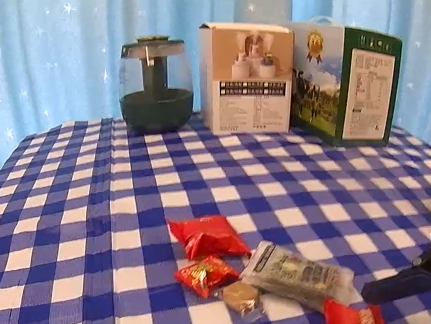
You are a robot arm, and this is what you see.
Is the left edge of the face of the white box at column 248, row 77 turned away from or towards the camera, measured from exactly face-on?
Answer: Towards the camera.
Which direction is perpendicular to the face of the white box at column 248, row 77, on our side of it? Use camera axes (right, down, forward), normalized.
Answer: (0.17, 0.37, -0.92)
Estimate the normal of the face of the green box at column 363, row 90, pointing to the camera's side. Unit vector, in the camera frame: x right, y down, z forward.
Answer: (0.30, 0.37, -0.88)
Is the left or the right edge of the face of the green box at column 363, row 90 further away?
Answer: The right edge.
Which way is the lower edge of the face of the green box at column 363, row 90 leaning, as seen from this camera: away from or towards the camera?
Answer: Away from the camera.
